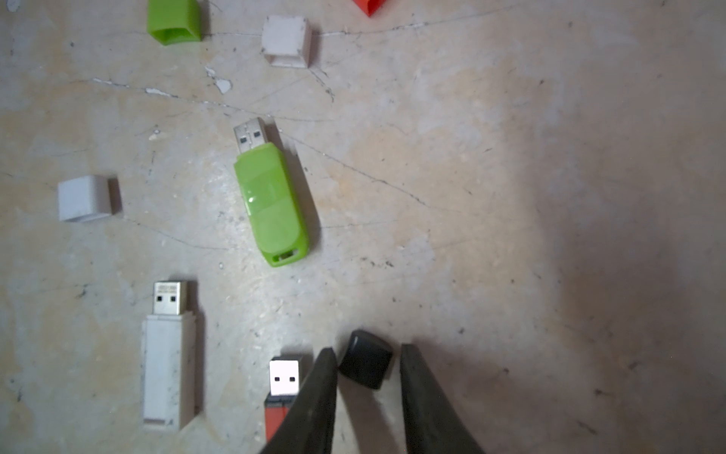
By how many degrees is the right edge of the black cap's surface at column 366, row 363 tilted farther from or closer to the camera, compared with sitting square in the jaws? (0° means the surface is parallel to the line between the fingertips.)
closer by 5 degrees
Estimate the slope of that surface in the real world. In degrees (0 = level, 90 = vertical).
1 degree
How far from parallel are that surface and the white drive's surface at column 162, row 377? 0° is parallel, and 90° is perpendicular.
2 degrees
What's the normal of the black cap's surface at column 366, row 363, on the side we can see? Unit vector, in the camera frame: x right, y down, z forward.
x=-0.10, y=-0.02, z=-0.99
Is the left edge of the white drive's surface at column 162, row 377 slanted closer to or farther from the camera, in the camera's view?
farther
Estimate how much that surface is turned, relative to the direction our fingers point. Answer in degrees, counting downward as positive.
-30
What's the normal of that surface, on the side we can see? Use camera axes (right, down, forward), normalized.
x=-0.08, y=-0.04, z=-1.00
